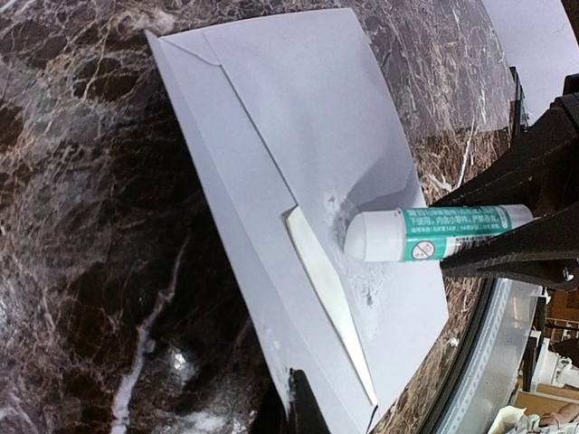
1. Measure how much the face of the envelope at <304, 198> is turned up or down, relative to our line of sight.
up by 4°
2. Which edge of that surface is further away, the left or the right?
right
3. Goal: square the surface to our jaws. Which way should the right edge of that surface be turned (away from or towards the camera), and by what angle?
turn it towards the camera by 37°
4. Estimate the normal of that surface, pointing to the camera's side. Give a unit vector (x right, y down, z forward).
(0.61, 0.00, -0.79)
